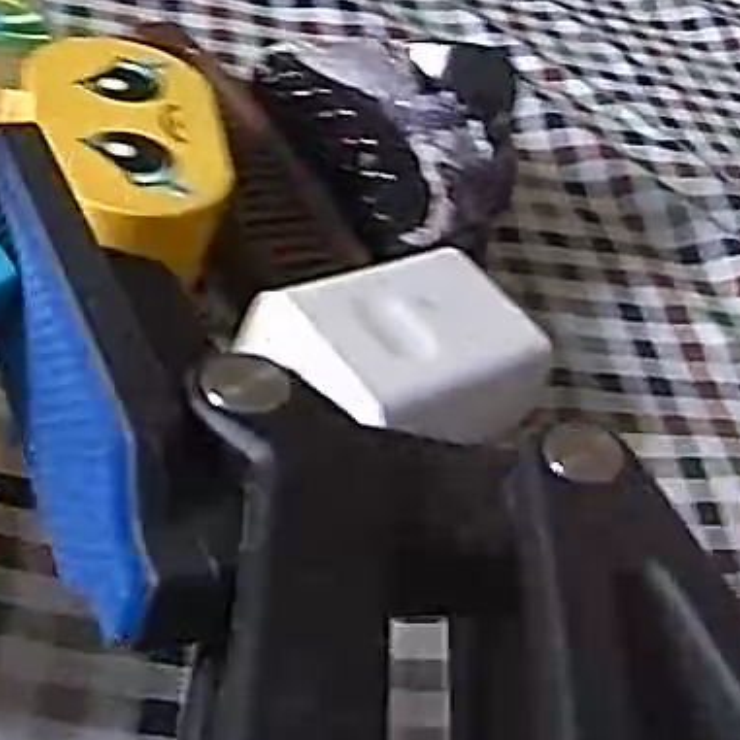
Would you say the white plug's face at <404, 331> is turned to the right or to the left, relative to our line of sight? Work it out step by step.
Normal (right, down, forward): [0.35, -0.72, -0.60]
Result: Right.
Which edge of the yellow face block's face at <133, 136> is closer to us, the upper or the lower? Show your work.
Normal (right, down, forward): [0.34, -0.71, -0.61]
Result: Lower.
